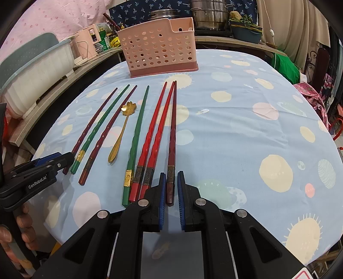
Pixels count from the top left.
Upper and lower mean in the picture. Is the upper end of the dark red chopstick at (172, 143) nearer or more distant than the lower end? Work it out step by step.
Ends: upper (176, 80); lower (169, 206)
Axis, lower to upper (right, down, forward): (0.05, -0.75, 0.65)
Result: More distant
